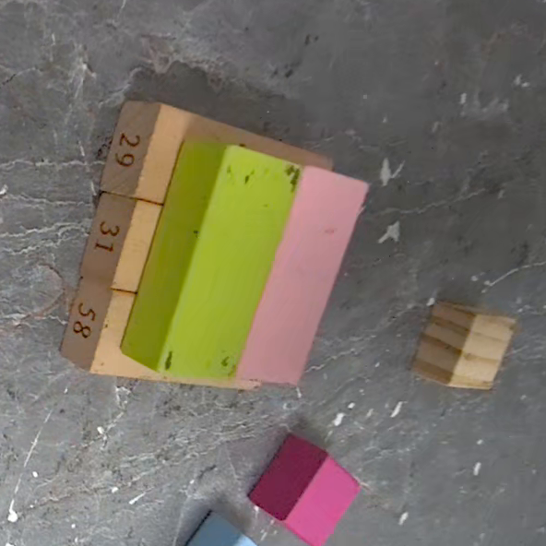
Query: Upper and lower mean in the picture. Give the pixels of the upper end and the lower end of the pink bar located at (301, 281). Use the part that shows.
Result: (337, 171) and (266, 387)
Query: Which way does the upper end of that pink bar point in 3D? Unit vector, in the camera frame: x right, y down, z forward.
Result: [0.27, -0.96, -0.06]
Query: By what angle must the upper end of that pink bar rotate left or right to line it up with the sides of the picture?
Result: Turn it 18 degrees left.
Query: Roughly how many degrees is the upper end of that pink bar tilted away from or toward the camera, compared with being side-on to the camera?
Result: 4 degrees toward the camera.
